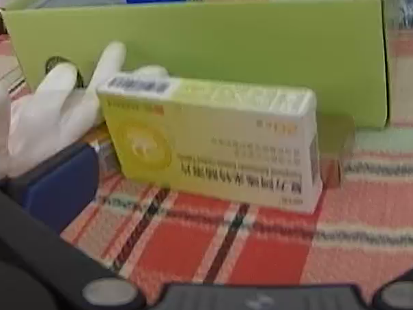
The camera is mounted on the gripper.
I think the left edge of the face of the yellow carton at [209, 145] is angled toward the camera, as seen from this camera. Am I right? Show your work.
Normal (right, down, forward): x=-0.43, y=0.60, z=-0.67
Result: No.
